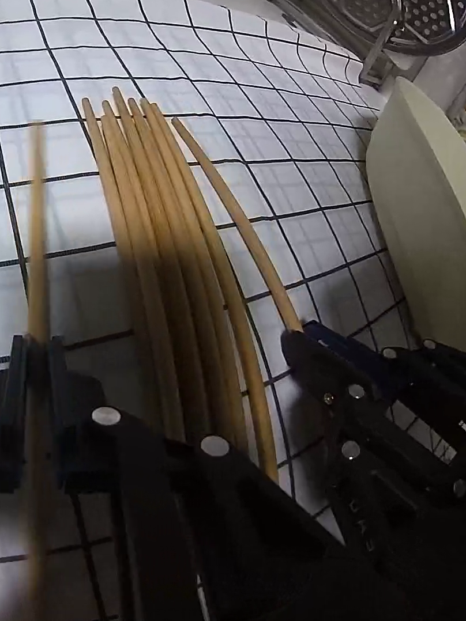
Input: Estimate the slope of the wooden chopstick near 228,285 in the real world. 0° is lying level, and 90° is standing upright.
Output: 0°
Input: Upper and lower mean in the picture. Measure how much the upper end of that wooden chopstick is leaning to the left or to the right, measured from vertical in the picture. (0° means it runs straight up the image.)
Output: 18° left
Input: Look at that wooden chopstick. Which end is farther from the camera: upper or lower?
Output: upper
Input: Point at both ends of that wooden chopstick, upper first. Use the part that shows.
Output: 147,98 and 270,482
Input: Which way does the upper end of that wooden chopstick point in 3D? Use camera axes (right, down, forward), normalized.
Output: x=-0.31, y=-0.94, z=0.16
